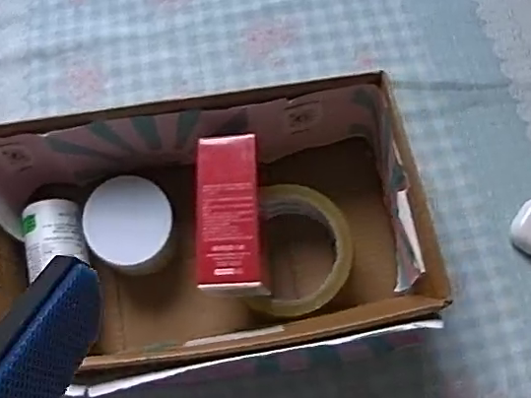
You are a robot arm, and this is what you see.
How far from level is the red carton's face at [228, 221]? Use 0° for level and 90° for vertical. 5 degrees.
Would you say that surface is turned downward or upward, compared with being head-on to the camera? Upward.
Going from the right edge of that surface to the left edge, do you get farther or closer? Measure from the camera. Farther.
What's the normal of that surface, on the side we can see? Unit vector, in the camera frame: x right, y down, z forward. (-0.16, -0.30, -0.94)
